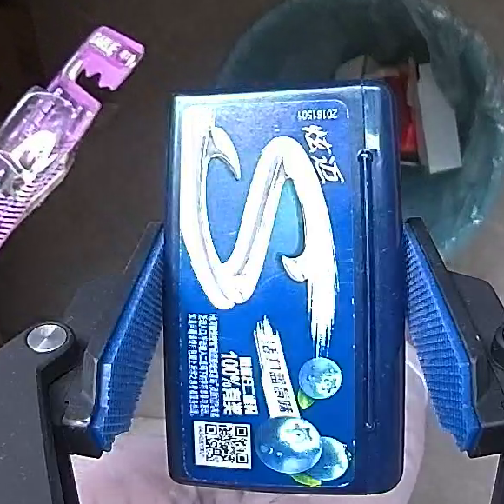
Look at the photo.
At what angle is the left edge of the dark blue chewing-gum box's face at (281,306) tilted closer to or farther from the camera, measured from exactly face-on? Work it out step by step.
Normal (right, down, forward): [-0.16, -0.04, -0.99]
Result: Farther from the camera by 6°.
